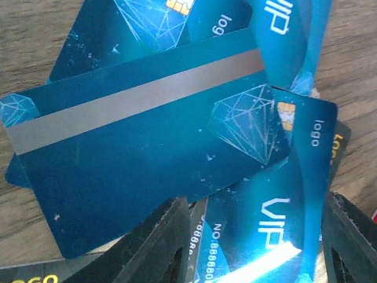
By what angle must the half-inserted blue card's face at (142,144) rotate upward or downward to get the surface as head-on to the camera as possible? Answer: turn it upward by 8°
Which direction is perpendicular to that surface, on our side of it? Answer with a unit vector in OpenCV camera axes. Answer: x=0.21, y=0.13, z=-0.97
